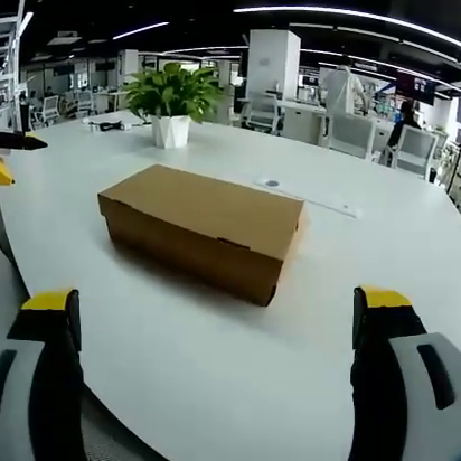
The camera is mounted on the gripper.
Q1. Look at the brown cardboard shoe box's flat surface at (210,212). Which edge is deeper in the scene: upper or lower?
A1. Upper.

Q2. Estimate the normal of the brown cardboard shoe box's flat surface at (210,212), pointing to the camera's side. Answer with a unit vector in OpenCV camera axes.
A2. [0.07, -0.80, -0.60]

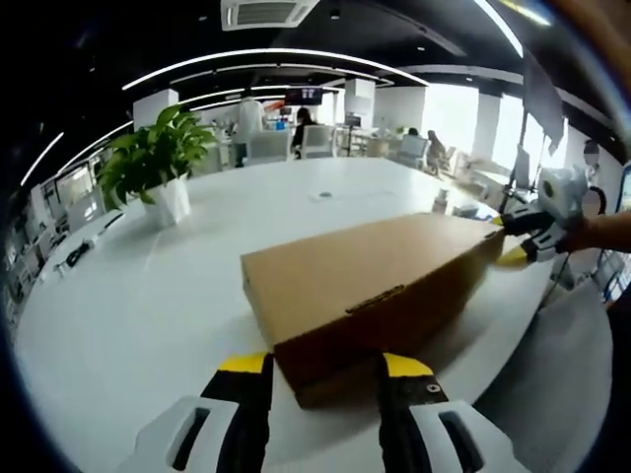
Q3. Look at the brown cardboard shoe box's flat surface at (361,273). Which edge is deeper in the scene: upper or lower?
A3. Upper.

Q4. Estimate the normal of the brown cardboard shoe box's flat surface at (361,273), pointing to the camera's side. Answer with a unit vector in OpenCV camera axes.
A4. [-0.10, -0.94, -0.33]

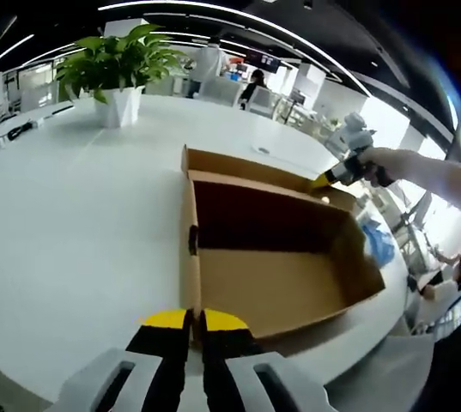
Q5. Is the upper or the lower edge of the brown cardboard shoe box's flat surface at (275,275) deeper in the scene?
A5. Upper.

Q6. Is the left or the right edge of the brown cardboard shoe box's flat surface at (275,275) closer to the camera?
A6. Left.

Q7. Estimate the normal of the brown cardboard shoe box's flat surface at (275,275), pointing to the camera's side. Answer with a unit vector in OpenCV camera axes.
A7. [0.31, -0.69, -0.65]

